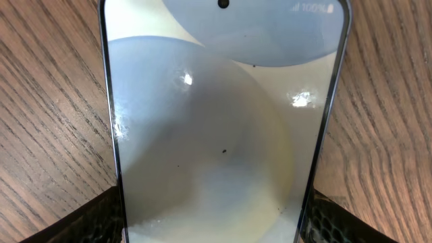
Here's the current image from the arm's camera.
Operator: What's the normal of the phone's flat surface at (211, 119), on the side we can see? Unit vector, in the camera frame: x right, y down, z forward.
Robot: (-0.03, 0.30, -0.95)
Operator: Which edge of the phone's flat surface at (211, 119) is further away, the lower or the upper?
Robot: The lower edge.
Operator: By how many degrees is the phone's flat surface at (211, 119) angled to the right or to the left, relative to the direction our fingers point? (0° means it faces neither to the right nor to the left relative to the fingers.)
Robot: To the left by 2°.
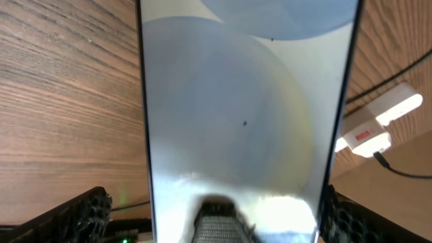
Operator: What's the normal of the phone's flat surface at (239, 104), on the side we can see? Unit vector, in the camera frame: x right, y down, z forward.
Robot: (-0.14, 0.28, -0.95)
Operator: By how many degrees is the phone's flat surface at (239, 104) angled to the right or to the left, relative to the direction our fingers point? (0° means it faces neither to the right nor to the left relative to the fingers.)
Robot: To the left by 8°.
